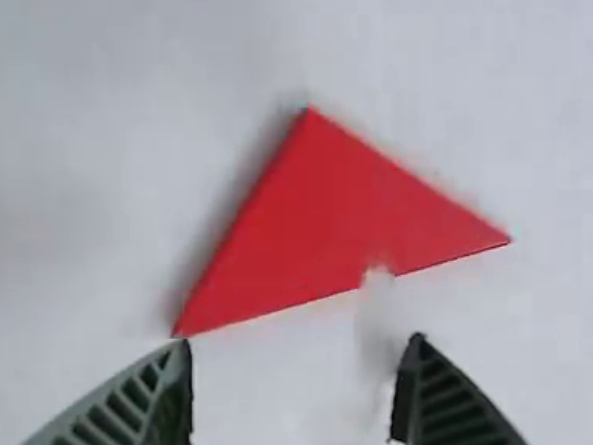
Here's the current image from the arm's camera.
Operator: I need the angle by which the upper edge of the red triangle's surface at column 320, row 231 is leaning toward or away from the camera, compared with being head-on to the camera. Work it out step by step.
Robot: Normal (right, down, forward): [0.16, 0.10, -0.98]
Result: 7 degrees toward the camera
